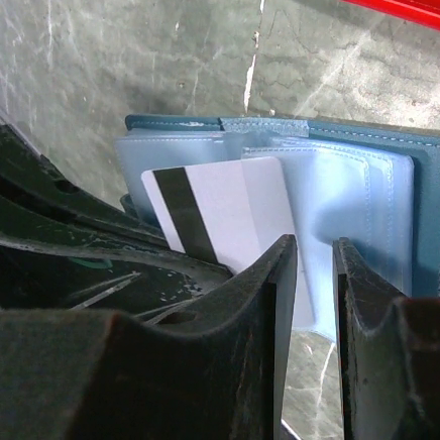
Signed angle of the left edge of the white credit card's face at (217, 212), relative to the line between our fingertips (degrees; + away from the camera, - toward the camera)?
0
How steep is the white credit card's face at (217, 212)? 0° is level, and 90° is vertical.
38°
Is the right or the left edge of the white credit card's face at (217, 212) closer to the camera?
Right
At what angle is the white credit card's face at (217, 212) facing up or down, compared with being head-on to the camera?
Down by 30°
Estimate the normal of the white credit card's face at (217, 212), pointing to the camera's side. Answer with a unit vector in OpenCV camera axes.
[-0.24, 0.50, -0.83]
